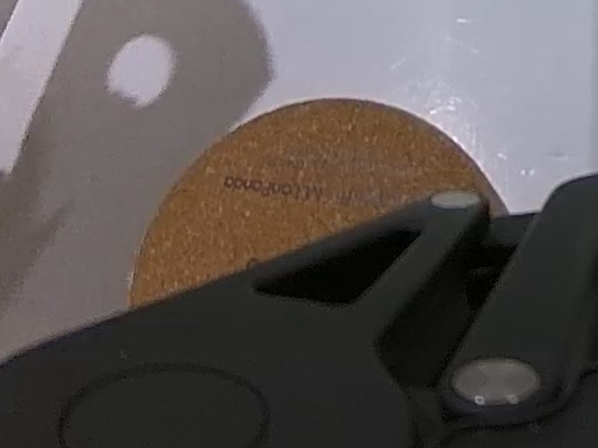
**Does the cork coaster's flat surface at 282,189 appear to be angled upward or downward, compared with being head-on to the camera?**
up

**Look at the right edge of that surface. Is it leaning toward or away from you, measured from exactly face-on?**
toward

